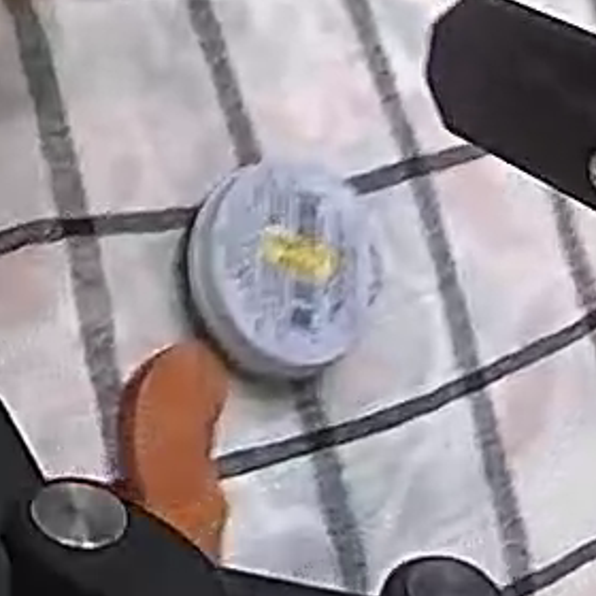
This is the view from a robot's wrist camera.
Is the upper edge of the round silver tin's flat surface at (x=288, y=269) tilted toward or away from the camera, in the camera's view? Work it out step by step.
Normal (right, down, forward): (0.55, -0.22, -0.81)
Result: away from the camera
